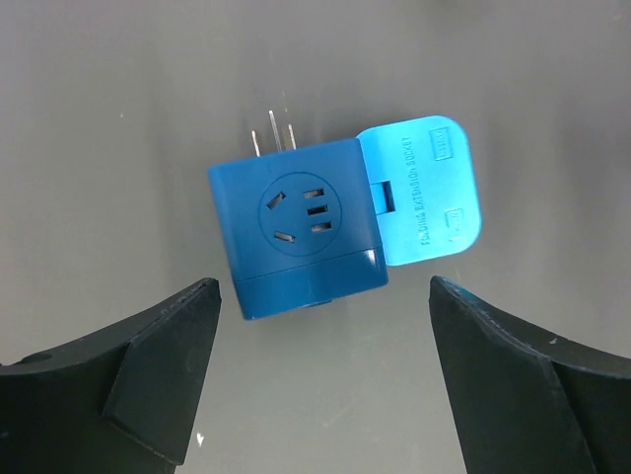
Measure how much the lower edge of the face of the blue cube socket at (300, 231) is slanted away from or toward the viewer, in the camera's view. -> 1° away from the viewer
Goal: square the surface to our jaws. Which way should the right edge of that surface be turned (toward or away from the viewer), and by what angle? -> Turn it 9° toward the viewer
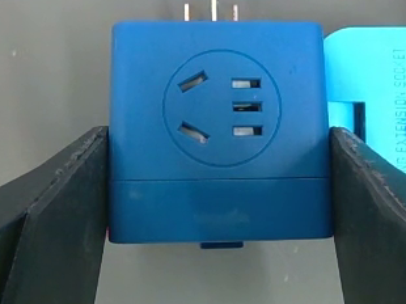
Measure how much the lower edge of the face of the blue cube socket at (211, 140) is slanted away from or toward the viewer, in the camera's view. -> 3° toward the viewer
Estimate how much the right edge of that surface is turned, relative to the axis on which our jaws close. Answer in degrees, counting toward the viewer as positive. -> -4
